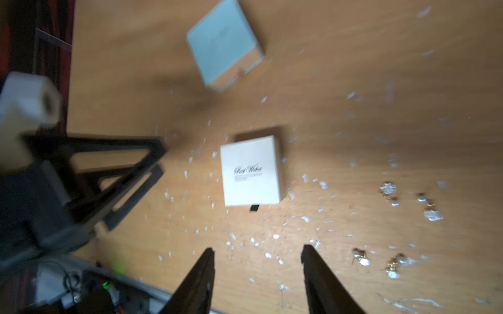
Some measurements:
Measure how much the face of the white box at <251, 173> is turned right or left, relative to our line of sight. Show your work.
Normal (right, down, forward): x=-0.36, y=-0.07, z=-0.93
Result: left by 21°
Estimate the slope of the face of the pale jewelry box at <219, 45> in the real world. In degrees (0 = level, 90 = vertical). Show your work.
Normal (right, down, forward): x=-0.36, y=-0.03, z=-0.93
Up: x=-0.37, y=-0.05, z=-0.93
Result: 1°
